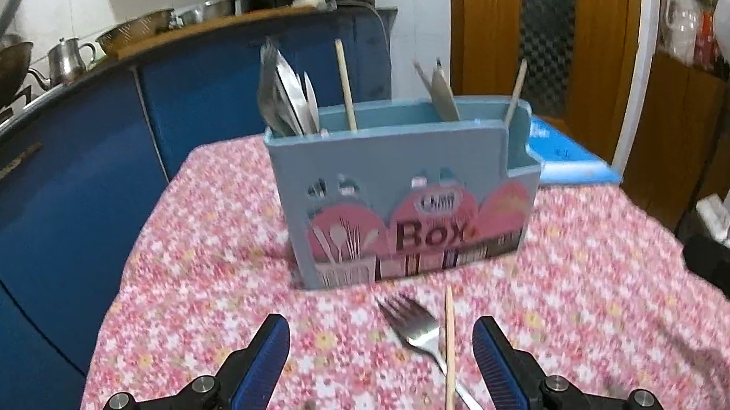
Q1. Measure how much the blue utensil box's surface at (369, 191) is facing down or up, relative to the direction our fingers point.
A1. down by 22 degrees

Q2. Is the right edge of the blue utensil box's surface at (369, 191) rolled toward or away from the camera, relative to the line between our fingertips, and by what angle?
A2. away by 7 degrees

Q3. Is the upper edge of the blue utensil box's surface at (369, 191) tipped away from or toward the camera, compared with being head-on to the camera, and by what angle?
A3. toward by 29 degrees

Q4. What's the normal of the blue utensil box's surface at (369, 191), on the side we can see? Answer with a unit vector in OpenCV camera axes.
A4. [0.07, 0.52, -0.85]

